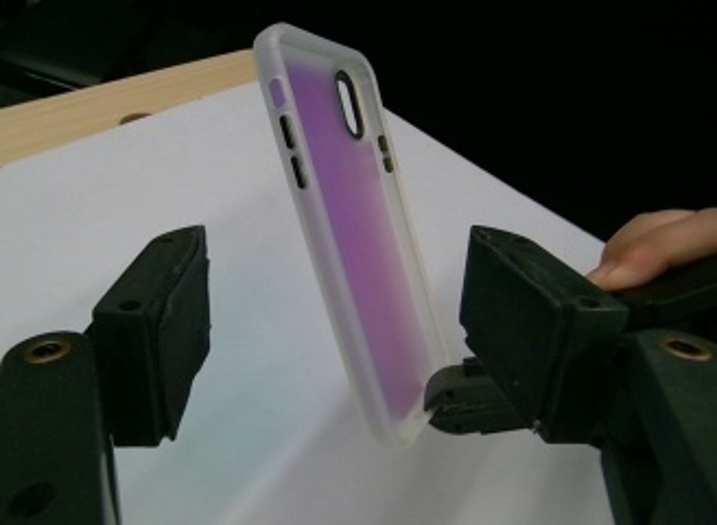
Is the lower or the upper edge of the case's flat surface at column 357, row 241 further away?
Upper.
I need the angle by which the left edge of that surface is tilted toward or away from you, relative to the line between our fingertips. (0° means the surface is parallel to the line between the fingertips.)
57° toward.
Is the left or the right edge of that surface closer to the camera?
Left.
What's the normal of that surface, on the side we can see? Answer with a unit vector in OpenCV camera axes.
[0.89, -0.26, -0.37]
